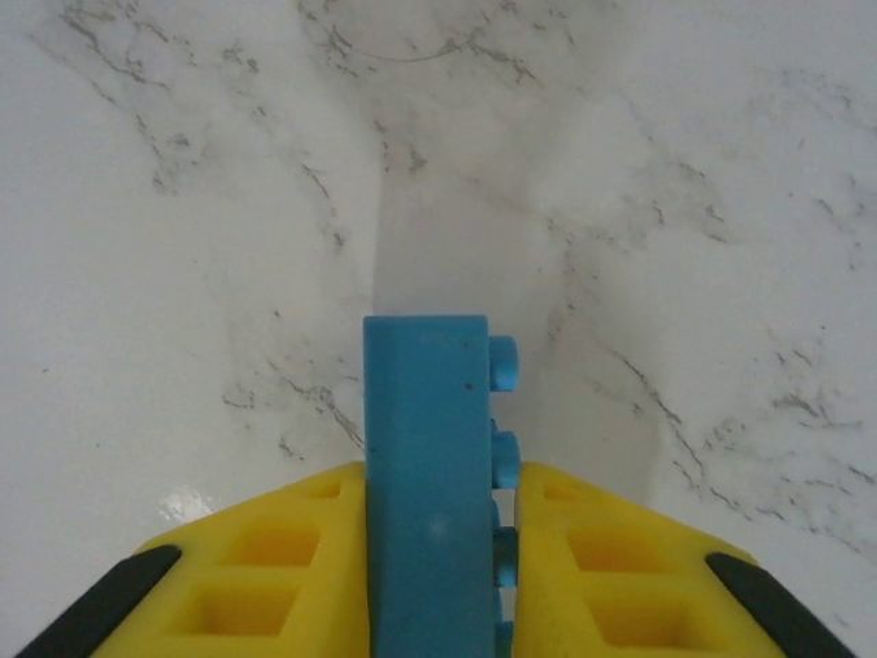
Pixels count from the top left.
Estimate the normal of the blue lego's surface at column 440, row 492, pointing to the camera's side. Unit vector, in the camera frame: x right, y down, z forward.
(-0.01, -0.08, -1.00)
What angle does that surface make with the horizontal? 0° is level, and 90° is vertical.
3 degrees.
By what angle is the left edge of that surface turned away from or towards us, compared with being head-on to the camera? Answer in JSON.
{"direction": "none", "degrees": 0}
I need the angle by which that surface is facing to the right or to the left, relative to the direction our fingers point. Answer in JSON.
{"direction": "none", "degrees": 0}
